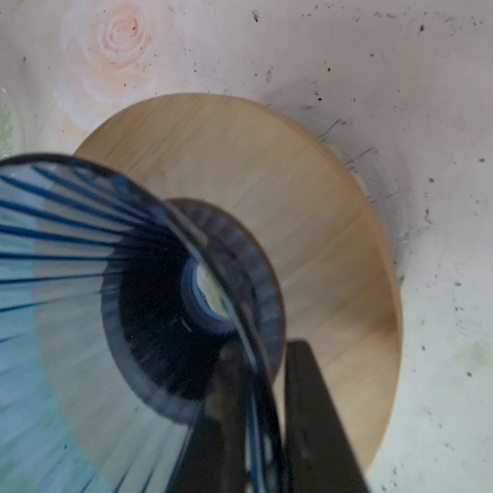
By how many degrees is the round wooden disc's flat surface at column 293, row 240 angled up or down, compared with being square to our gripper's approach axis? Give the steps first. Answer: Normal (right, down, forward): x=-0.38, y=0.21, z=-0.90
Fingers: x=0.02, y=-0.68, z=0.73
Result: 30 degrees up.
